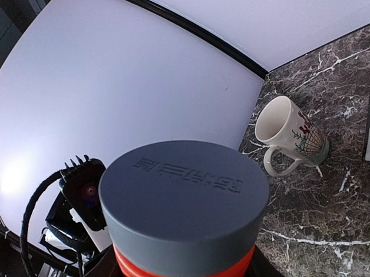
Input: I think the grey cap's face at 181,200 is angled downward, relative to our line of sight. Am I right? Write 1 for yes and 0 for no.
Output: 0
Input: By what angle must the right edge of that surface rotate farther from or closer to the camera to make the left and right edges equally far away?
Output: 0 degrees
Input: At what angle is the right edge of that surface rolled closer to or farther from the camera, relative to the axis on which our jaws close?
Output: 1 degree farther
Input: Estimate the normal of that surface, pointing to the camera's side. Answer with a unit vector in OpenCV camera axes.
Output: (0.01, -0.87, -0.50)
